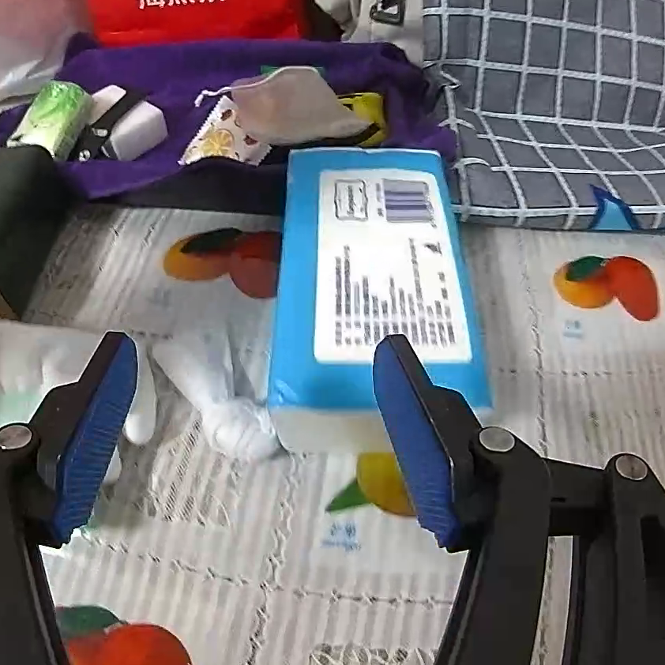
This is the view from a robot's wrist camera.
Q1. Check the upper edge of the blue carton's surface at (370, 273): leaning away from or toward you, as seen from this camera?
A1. away

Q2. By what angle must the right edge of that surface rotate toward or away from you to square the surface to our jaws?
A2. turn it 6 degrees away from me

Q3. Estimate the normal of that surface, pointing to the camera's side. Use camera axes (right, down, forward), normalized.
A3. [0.03, -0.51, -0.86]

